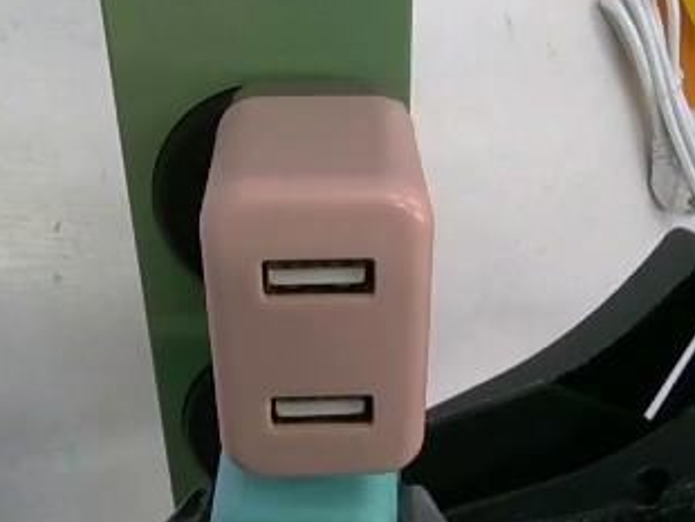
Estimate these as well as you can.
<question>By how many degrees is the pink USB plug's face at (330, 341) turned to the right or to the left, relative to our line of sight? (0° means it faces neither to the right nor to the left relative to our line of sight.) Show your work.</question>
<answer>Normal (right, down, forward): [-0.04, 0.39, -0.92]
Result: 3 degrees to the left</answer>
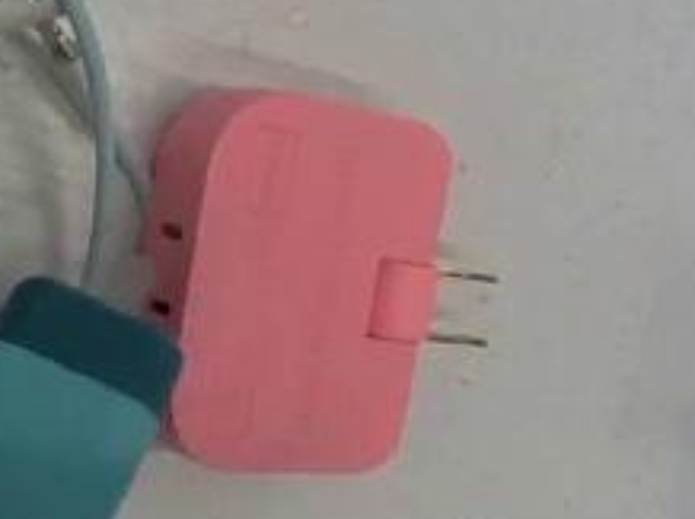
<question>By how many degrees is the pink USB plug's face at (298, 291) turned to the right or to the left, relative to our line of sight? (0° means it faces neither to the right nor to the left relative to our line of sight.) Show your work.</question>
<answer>Normal (right, down, forward): [0.63, 0.15, -0.76]
Result: 37 degrees to the right</answer>
